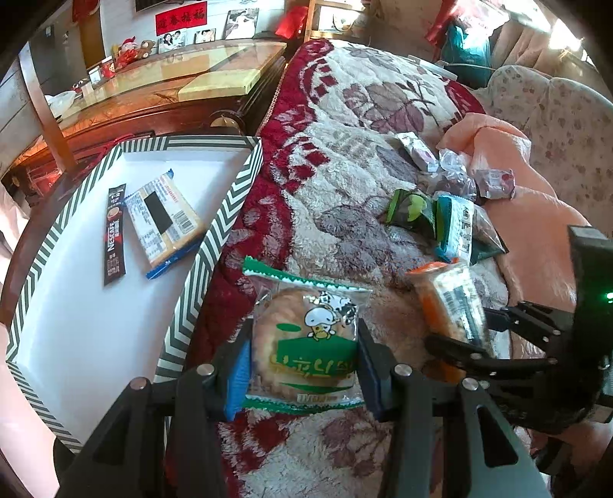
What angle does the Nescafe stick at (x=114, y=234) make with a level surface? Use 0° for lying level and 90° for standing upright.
2°

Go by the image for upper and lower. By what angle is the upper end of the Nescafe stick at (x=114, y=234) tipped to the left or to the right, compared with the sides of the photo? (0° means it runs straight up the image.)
Right by 1°

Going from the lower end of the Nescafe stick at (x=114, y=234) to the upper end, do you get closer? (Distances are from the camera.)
No

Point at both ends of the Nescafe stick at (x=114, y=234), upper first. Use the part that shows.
(x=118, y=184) and (x=115, y=284)

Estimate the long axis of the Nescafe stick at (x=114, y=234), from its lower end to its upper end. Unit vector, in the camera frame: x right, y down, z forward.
(-0.46, -0.77, 0.43)

